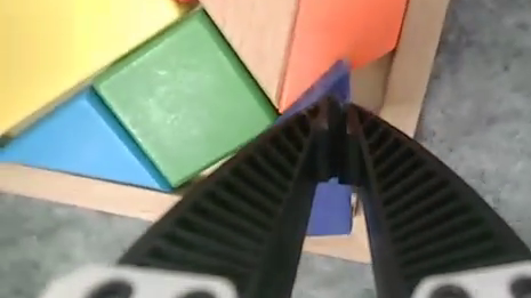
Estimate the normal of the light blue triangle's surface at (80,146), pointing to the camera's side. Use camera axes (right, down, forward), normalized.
[-0.24, 0.46, -0.85]
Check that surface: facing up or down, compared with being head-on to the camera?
Down
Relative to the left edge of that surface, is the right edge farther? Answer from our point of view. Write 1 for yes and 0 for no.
0
